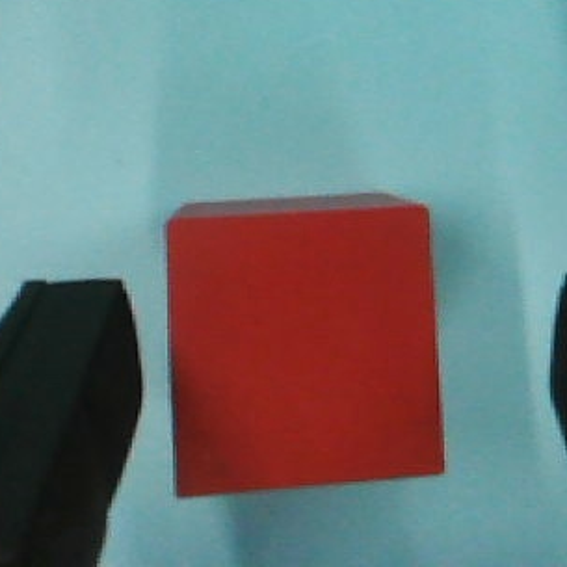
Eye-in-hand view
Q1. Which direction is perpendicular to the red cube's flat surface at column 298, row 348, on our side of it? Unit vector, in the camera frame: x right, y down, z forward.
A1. [0.06, 0.07, -1.00]

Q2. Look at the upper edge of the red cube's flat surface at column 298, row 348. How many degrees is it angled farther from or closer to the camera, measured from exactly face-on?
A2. 8° closer

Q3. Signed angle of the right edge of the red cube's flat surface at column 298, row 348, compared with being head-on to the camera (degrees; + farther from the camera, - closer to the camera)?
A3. 4

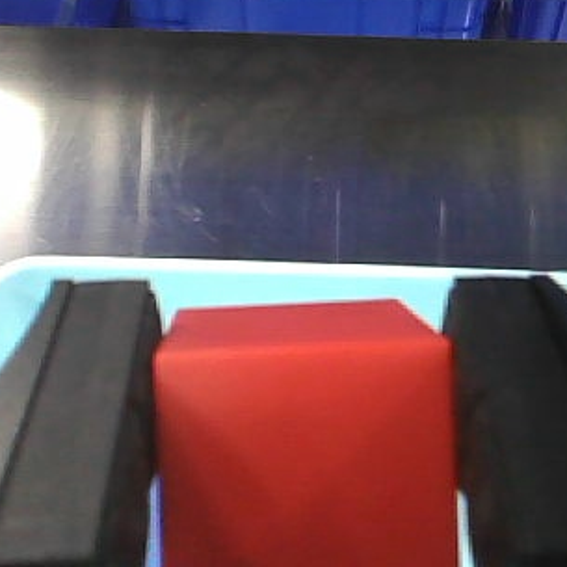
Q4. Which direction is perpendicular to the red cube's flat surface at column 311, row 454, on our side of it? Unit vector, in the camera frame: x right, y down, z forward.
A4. [0.02, 0.20, -0.98]

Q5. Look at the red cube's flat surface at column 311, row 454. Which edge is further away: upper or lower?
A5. Lower

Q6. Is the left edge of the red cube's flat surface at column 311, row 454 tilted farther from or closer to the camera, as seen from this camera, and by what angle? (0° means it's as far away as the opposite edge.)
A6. 3° closer

